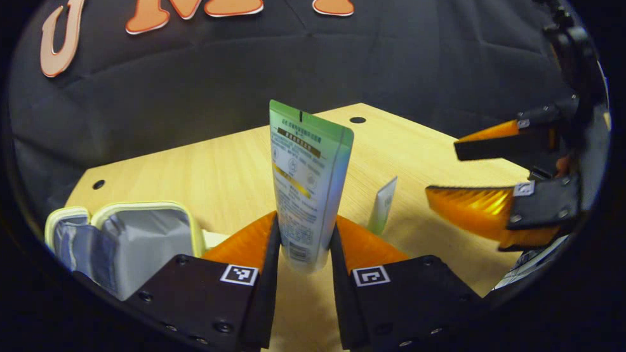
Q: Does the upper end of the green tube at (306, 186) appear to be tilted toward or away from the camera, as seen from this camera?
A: toward
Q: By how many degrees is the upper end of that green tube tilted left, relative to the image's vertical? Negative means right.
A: 0
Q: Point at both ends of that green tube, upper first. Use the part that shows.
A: (306, 99) and (306, 272)
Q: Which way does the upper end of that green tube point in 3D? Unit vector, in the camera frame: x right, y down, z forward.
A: [0.01, -0.86, -0.51]
